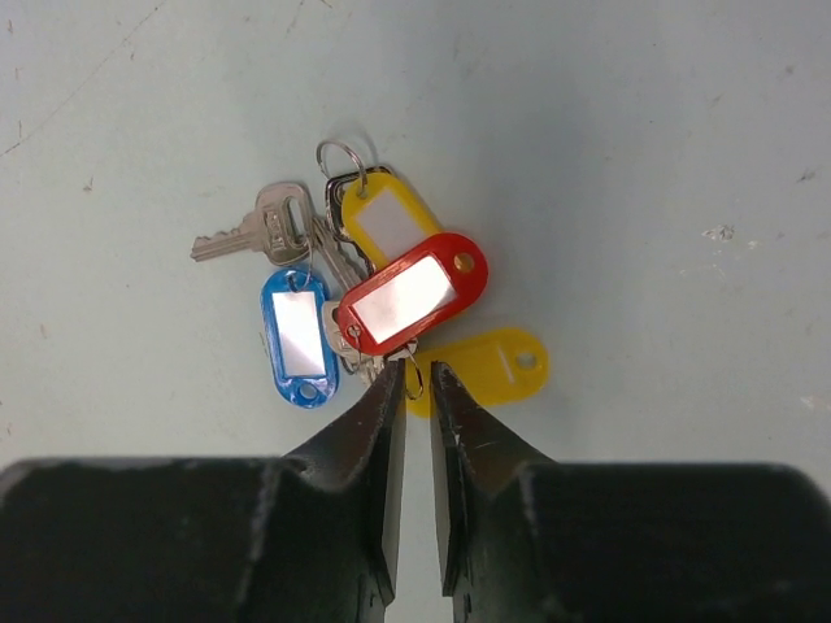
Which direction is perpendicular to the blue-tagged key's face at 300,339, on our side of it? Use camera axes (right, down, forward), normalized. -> x=-0.26, y=0.28, z=-0.92
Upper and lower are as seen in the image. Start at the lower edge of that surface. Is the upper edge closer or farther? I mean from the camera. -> Closer.
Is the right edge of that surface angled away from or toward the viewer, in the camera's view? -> Toward the viewer.
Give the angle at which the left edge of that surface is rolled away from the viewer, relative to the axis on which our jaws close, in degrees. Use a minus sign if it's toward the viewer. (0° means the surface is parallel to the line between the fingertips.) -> 14
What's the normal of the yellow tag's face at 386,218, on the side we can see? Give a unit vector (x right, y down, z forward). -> x=-0.29, y=0.23, z=-0.93
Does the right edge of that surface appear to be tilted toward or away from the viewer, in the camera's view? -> Toward the viewer.
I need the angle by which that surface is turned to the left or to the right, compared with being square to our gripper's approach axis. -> 20° to the left.
